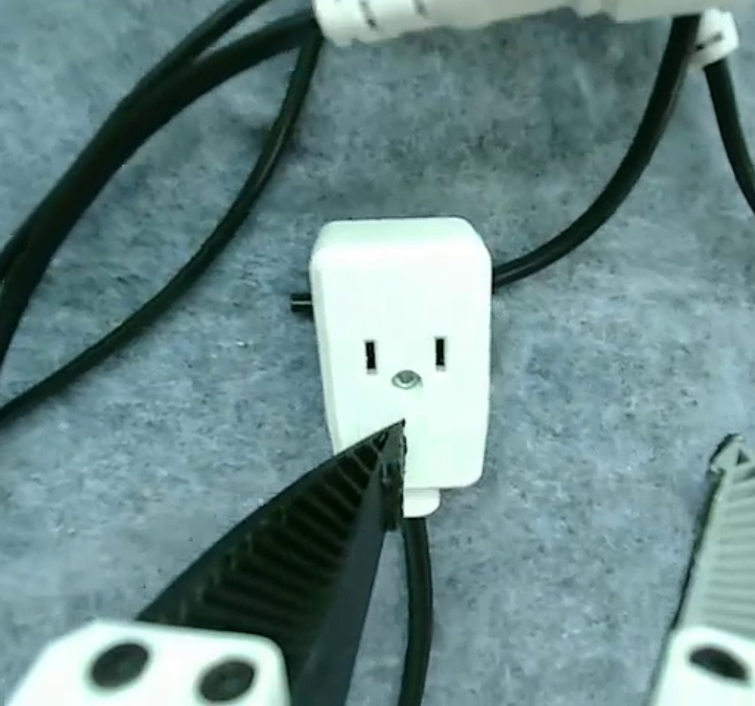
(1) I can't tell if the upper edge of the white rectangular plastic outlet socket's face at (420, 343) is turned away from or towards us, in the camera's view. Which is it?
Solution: Towards.
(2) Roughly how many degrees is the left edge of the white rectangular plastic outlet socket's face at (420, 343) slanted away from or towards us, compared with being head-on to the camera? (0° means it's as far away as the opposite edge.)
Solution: 1 deg away.
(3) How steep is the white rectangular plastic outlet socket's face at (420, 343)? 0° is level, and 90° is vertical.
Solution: 16 deg.
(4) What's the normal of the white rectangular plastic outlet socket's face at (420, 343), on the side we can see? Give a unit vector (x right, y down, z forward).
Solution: x=-0.08, y=0.44, z=-0.89
